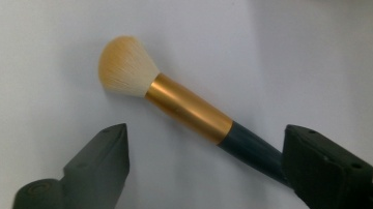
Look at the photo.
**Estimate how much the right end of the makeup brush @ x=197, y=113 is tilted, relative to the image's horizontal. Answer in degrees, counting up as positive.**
-33

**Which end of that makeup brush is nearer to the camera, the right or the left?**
left

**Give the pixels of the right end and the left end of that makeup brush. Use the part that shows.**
x=293, y=176 and x=102, y=52

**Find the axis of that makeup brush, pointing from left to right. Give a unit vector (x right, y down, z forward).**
[0.83, 0.54, 0.12]

